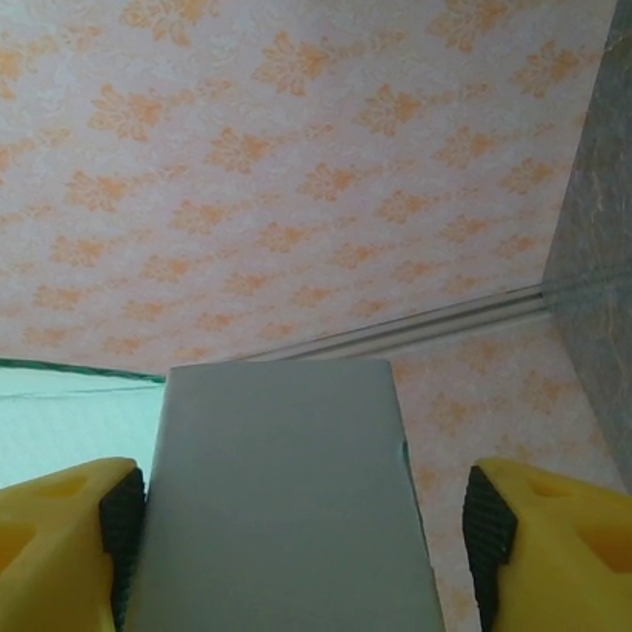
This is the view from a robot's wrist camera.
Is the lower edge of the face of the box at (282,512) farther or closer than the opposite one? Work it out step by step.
Normal (right, down, forward): (0.02, -0.69, -0.73)
Result: closer
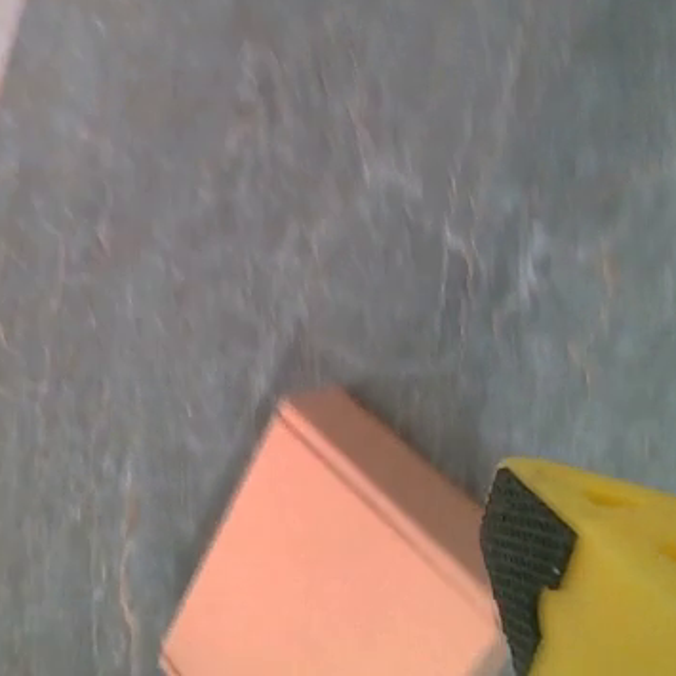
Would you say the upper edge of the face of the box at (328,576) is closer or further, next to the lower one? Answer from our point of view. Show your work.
Normal (right, down, forward): (-0.56, 0.14, -0.82)
Result: closer
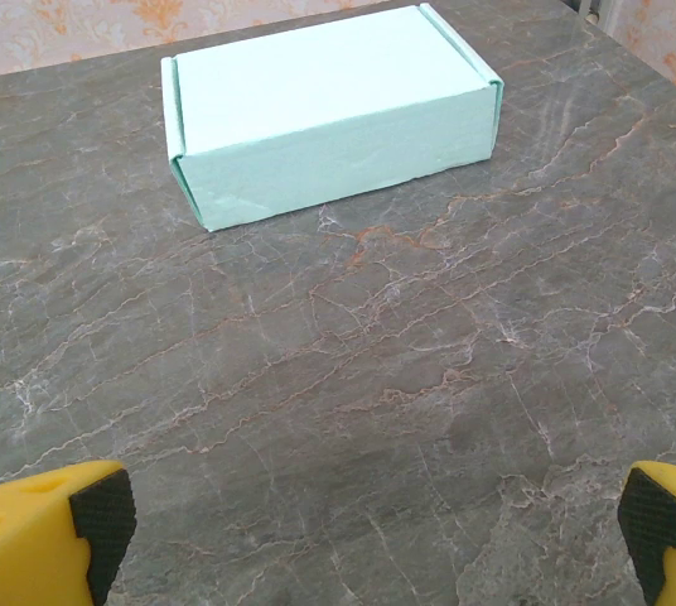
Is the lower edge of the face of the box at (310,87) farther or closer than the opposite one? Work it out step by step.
Normal (right, down, forward): (-0.13, -0.60, -0.79)
Result: closer
